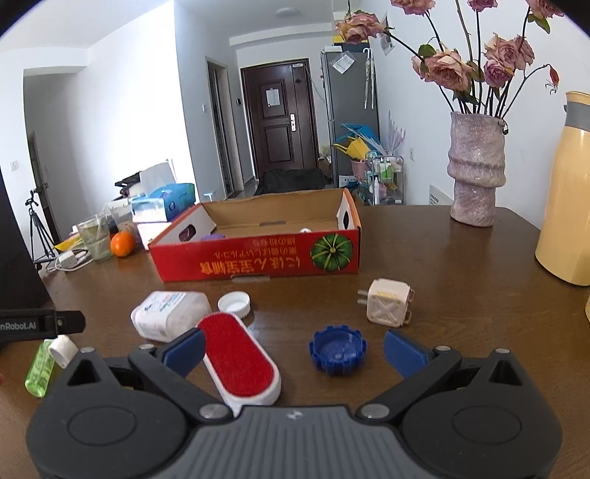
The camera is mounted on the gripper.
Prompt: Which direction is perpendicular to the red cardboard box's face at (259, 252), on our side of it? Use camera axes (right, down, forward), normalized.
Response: [-0.08, 0.47, -0.88]

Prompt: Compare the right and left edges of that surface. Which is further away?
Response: the left edge

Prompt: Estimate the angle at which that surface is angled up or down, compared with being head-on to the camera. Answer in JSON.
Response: {"direction": "down", "degrees": 31}

